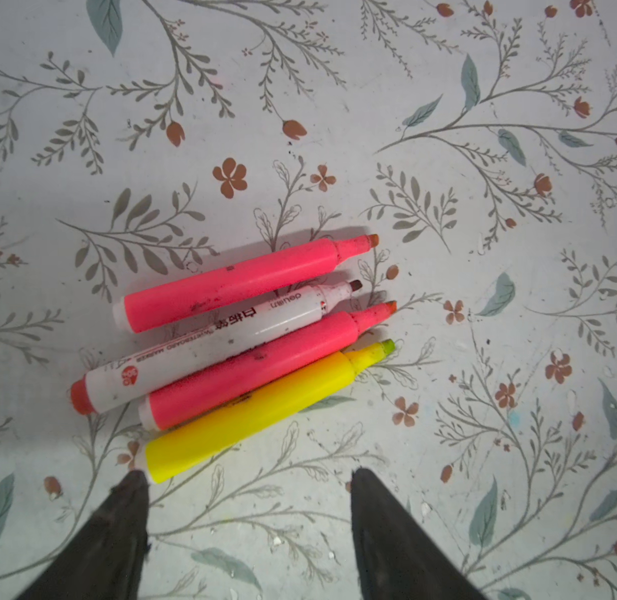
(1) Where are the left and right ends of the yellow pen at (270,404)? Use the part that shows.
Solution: (139,471) and (392,341)
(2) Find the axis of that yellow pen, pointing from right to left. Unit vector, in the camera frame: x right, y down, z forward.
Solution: (-0.87, 0.38, -0.32)
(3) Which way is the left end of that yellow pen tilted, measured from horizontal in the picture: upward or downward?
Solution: Downward.
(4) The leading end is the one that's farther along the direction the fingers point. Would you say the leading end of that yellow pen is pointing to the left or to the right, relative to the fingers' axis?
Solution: To the right.
